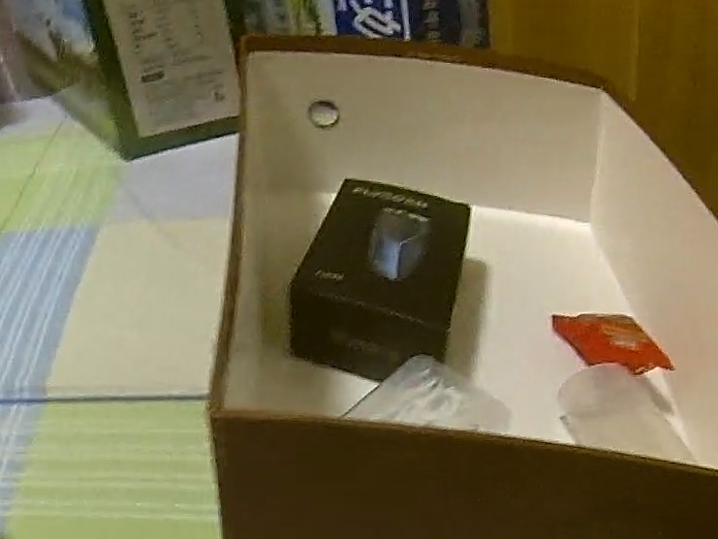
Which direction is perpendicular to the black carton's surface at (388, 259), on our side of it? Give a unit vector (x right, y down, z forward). [0.08, -0.82, -0.56]
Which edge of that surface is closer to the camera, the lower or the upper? Lower
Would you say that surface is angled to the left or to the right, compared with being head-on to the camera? Right
